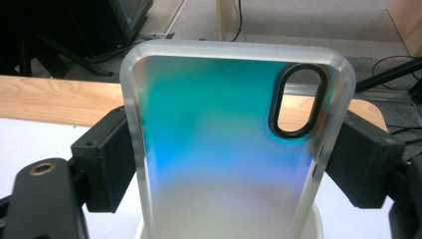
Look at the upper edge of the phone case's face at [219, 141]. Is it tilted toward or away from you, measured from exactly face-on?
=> toward
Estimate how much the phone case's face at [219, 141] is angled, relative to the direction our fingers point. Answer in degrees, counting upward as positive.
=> -7
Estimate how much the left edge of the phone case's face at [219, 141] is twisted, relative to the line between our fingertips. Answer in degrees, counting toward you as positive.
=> -2
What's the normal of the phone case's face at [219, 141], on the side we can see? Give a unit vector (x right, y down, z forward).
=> [-0.03, 0.43, -0.90]
